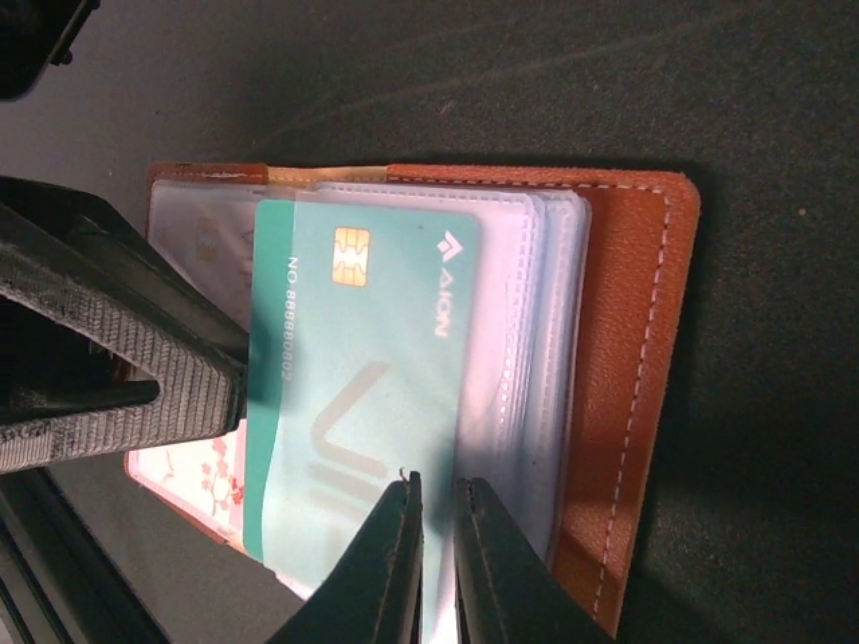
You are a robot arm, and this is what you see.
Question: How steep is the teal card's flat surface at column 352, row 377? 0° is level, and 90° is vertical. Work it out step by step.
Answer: Normal (right, down, forward): x=-0.49, y=0.04, z=-0.87
Up: x=-0.57, y=0.02, z=-0.82
Result: 5°.

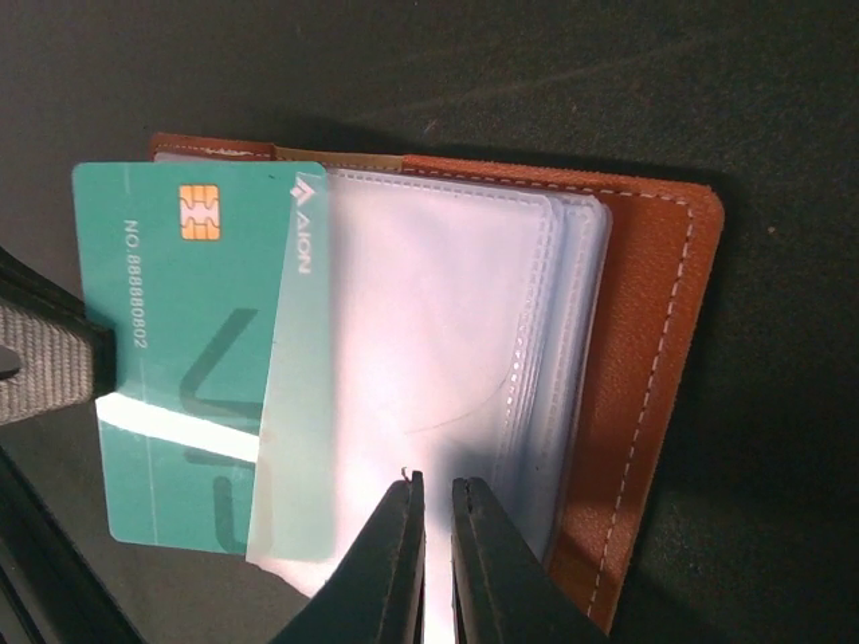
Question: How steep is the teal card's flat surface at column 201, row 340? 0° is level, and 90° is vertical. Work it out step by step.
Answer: Normal (right, down, forward): x=-0.12, y=0.20, z=-0.97
Up: x=-0.55, y=0.01, z=-0.83
Result: 28°.

